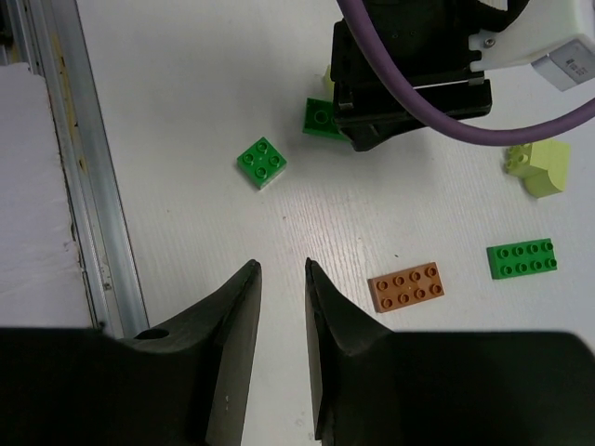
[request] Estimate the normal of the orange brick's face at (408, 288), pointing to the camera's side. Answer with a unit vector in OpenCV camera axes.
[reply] x=0.12, y=-0.17, z=-0.98
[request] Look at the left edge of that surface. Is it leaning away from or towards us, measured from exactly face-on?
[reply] Towards.
